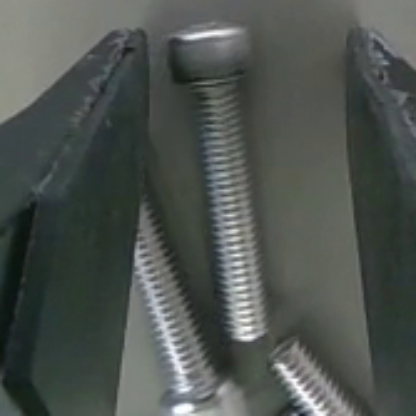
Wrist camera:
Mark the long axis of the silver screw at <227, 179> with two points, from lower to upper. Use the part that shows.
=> <249, 343> and <206, 25>
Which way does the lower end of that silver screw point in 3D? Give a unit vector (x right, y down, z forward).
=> x=0.14, y=0.97, z=0.22
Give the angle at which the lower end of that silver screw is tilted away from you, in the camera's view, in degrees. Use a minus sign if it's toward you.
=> 12
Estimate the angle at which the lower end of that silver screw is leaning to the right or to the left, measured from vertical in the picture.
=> to the right by 8 degrees
